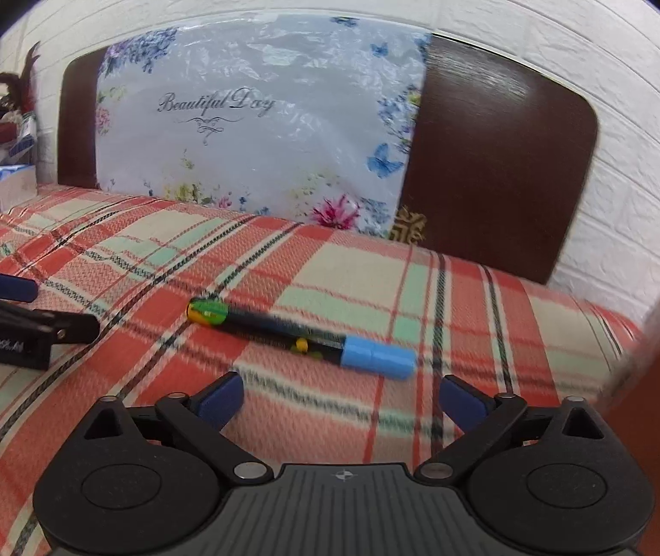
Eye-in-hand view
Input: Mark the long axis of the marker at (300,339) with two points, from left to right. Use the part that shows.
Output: (187,306) and (415,367)
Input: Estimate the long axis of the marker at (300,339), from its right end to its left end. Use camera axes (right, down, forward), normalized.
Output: x=-0.96, y=-0.23, z=0.12
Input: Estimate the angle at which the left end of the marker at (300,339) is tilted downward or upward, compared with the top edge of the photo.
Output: 15 degrees upward
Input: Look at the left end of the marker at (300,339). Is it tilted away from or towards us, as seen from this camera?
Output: away from us
